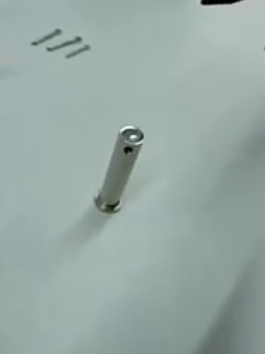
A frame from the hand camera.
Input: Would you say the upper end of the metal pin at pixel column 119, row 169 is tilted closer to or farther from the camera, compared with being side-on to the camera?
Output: Closer.
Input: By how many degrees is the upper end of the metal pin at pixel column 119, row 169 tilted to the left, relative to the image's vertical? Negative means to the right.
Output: -20
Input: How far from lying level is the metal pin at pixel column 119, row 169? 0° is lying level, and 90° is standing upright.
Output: 89°.
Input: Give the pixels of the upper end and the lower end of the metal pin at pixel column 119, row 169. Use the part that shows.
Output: column 134, row 126 and column 104, row 211
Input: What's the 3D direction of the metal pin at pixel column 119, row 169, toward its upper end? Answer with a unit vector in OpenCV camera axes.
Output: [0.25, -0.62, -0.75]
